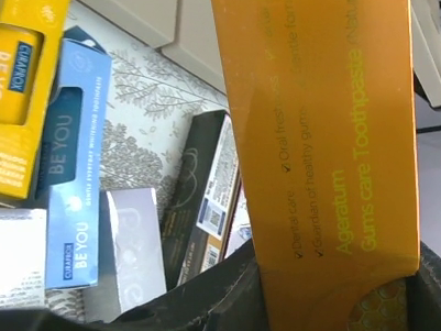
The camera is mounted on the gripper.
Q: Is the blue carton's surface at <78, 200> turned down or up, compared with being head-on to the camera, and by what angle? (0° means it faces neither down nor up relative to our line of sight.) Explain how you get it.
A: Normal (right, down, forward): [0.72, -0.11, -0.68]
Result: up by 4°
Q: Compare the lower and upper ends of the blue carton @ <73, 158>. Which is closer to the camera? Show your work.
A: Ends: upper <83, 28>; lower <65, 287>
Axis, lower to upper (right, down, forward): [0.01, -0.98, 0.22]
Result: the lower end
